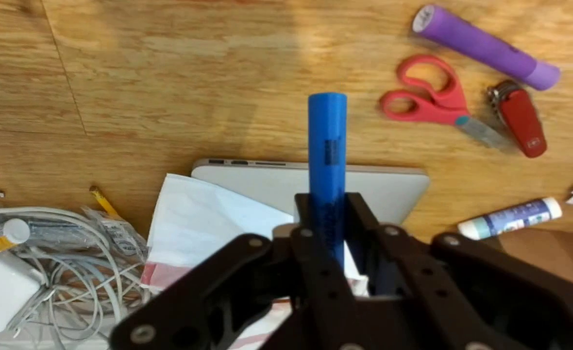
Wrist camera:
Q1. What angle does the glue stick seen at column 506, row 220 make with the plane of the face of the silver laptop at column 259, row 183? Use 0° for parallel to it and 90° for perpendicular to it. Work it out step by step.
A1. Ends: left column 459, row 233; right column 561, row 206
Axis, right to left (right, down, forward): [-0.90, 0.33, 0.27]
Other normal: [0.14, 0.67, -0.73]
Result: 5°

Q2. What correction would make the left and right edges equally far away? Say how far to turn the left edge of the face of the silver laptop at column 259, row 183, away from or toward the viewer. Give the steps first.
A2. Normal (right, down, forward): [0.14, 0.67, -0.73]
Result: turn it 6° away from the viewer

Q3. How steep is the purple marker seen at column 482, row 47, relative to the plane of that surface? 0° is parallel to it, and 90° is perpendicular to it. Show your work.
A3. Ends: right column 555, row 84; left column 416, row 14
Axis, left to right (right, down, forward): [0.89, 0.23, 0.40]
Other normal: [0.14, 0.67, -0.73]
Result: 1°

